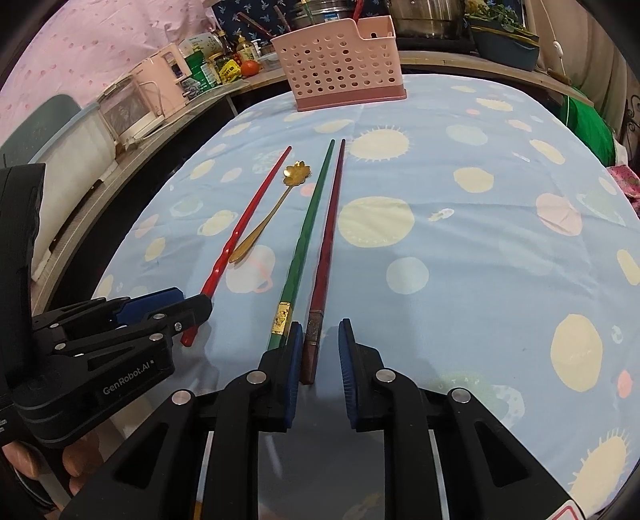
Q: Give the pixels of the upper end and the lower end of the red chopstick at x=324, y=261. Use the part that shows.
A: x=343, y=139 and x=305, y=384
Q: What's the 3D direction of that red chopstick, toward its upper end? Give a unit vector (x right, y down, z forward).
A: [0.14, -0.80, 0.58]
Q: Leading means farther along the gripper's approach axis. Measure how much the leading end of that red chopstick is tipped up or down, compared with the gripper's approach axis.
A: 41 deg up
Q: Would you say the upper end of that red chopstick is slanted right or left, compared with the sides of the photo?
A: right
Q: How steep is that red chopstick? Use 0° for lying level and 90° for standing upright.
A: 1 deg
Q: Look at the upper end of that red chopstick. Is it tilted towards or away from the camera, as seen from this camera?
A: away from the camera
